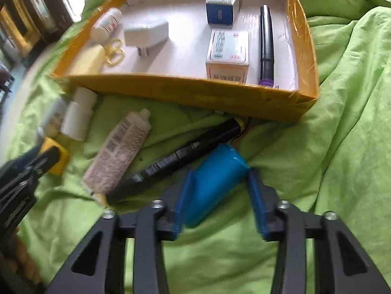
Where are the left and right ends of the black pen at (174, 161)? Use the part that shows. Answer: (107, 200) and (242, 120)
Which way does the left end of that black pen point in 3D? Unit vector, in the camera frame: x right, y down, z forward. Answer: [-0.86, 0.51, -0.02]
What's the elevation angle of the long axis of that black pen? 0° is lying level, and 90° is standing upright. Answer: 3°
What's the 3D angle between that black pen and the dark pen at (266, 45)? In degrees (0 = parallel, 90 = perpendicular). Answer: 48°
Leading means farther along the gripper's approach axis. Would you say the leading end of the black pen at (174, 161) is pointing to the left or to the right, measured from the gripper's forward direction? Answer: to the right
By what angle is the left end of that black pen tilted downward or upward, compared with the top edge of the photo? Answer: downward by 31°
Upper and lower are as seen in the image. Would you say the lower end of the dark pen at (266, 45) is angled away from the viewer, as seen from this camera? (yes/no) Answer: no
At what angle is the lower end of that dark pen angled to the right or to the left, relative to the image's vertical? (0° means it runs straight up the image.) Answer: to the right by 1°
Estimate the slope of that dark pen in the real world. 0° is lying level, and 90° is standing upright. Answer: 0°
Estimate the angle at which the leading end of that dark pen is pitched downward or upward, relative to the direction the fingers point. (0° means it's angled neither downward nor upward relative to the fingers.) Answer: upward by 57°
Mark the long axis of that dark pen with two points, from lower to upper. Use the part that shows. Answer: (266, 86) and (265, 4)
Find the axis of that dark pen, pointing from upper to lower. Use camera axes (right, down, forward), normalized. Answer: [-0.20, 0.96, -0.19]
